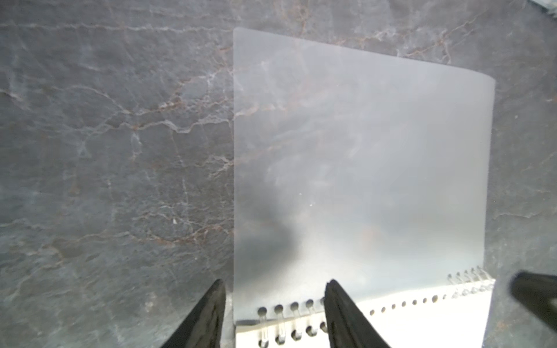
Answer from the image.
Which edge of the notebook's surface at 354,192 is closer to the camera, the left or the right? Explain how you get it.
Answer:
Normal (right, down, forward): (0.28, 0.05, -0.96)
Result: left
